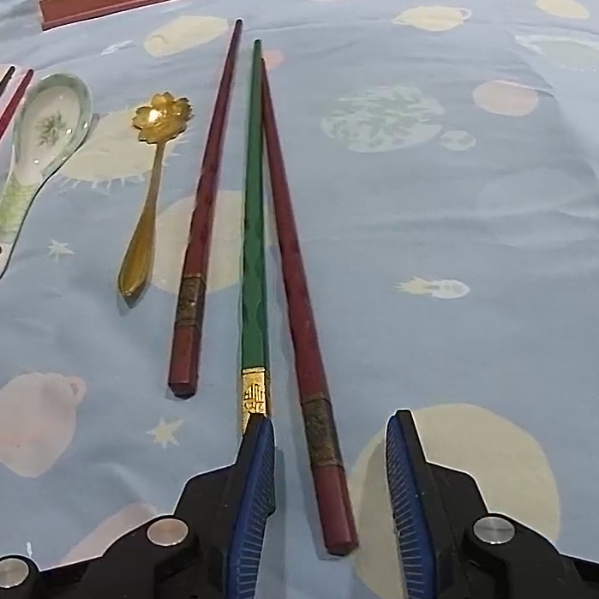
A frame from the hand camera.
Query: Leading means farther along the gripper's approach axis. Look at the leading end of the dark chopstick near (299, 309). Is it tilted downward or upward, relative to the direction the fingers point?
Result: up
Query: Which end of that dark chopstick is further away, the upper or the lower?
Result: upper
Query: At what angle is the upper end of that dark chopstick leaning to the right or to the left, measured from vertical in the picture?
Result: left by 10°
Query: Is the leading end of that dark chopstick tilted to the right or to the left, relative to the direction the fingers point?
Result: left
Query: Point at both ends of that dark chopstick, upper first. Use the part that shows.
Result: (260, 63) and (343, 554)
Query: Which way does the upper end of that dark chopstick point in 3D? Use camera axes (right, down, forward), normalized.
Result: x=-0.13, y=-0.75, z=0.65
